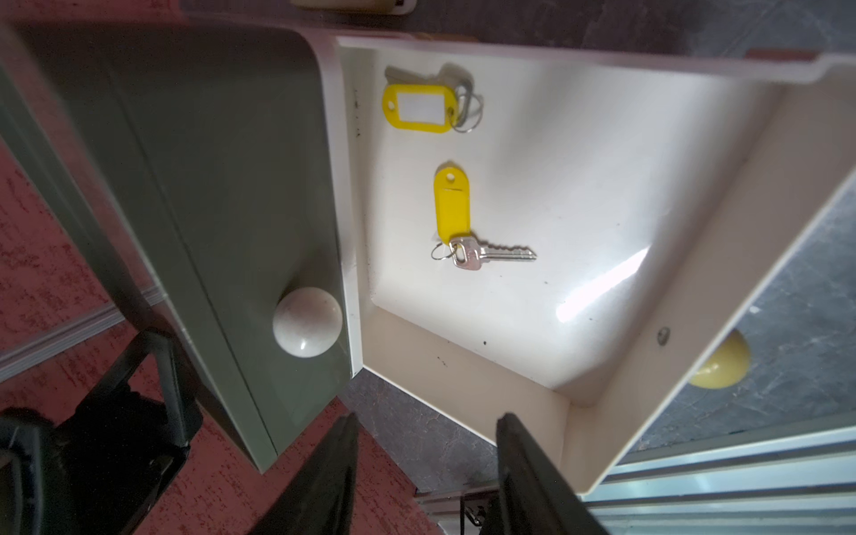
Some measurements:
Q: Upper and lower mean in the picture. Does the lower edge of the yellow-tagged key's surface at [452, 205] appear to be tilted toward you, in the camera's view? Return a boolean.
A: false
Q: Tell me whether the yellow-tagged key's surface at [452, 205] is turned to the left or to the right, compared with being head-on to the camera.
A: to the left
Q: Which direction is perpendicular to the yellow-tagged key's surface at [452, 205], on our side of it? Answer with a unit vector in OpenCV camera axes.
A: x=-0.43, y=0.49, z=-0.76
